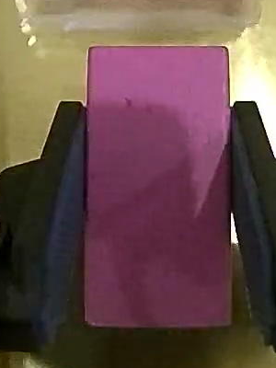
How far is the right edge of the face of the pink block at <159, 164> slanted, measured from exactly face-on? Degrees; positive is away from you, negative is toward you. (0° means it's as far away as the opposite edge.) -2
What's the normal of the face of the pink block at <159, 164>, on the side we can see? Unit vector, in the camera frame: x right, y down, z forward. (-0.06, 0.02, -1.00)
